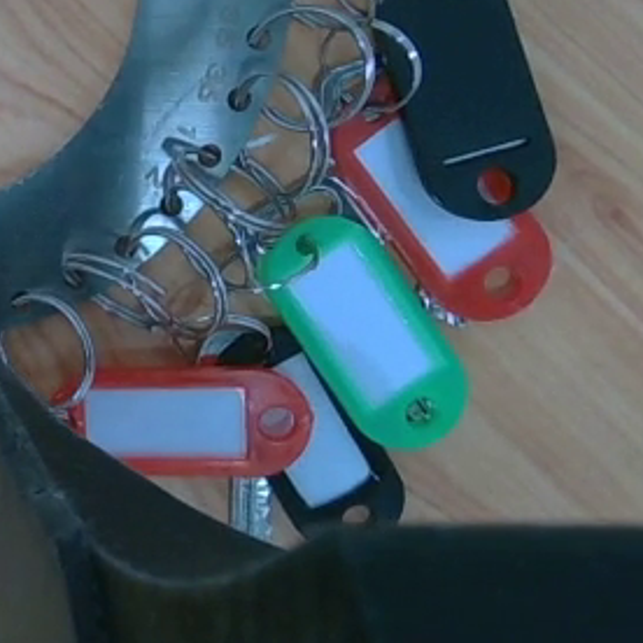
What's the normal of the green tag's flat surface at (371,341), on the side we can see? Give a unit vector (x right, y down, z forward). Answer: [0.30, 0.24, -0.93]
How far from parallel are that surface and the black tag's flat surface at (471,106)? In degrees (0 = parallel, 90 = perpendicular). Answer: 8 degrees.
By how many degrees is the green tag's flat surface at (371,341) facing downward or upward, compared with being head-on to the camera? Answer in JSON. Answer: {"direction": "down", "degrees": 16}
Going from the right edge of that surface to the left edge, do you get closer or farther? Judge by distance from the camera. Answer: Closer.
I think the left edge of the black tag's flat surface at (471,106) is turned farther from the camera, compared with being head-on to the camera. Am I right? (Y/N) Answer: N
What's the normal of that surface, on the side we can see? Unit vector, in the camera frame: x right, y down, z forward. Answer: [0.24, 0.11, -0.97]
